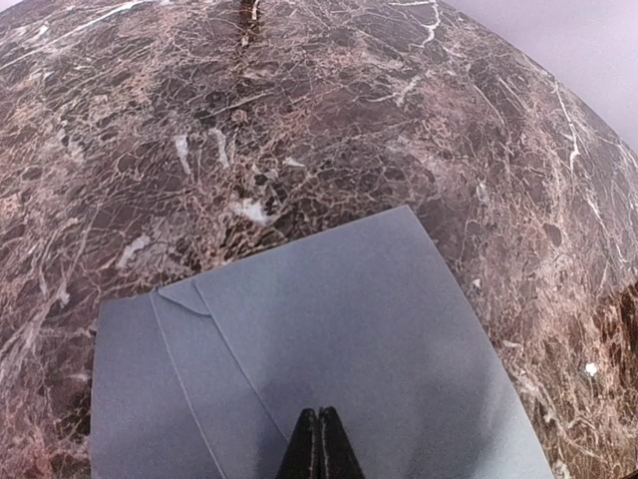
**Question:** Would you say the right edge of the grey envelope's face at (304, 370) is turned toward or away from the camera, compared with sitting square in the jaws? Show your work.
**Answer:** Normal (right, down, forward): (0.23, -0.48, -0.85)
Line between the fingertips: (1.00, -0.02, 0.01)
Result: Away

